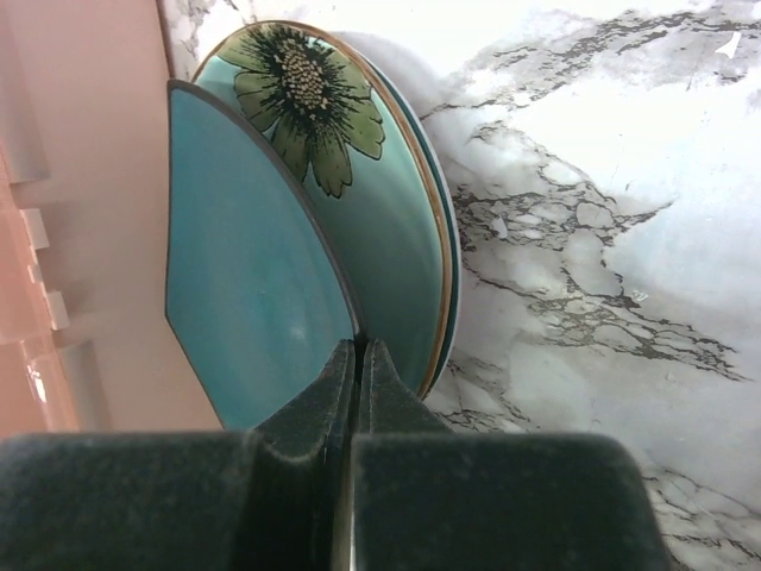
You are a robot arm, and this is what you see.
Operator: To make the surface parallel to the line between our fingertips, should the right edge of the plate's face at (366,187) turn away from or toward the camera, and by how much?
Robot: Turn it 41° away from the camera
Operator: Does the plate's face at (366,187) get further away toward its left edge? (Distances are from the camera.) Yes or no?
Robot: Yes
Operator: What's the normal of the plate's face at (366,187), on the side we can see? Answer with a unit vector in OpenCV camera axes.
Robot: x=-0.66, y=0.20, z=-0.72
